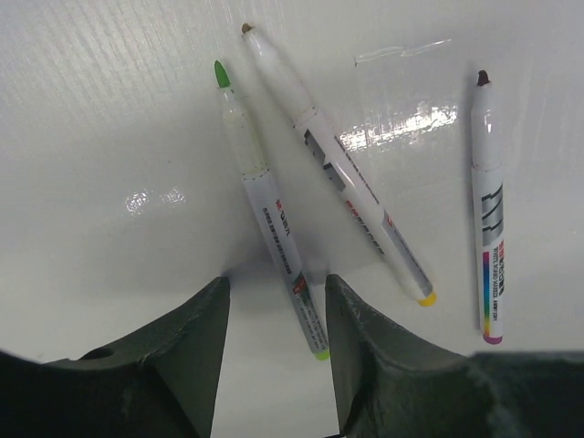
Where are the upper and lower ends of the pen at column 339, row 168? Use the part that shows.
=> column 245, row 23 and column 429, row 306
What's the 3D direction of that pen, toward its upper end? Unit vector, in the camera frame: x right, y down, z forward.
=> (-0.56, -0.71, -0.42)
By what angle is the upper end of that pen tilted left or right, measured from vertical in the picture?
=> Left by 33°
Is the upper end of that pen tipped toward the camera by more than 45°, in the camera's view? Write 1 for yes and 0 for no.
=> 0
